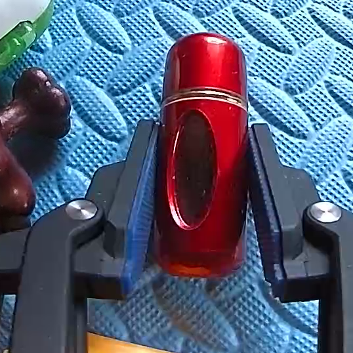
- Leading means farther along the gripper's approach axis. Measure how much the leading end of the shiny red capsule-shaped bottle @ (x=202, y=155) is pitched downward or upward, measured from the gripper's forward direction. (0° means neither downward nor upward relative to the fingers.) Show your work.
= Ends: upper (x=206, y=32); lower (x=197, y=276)
Axis, lower to upper (right, down, forward): x=0.05, y=-0.99, z=0.13
Fingers: x=0.05, y=-0.59, z=0.81
Result: 47 degrees upward.
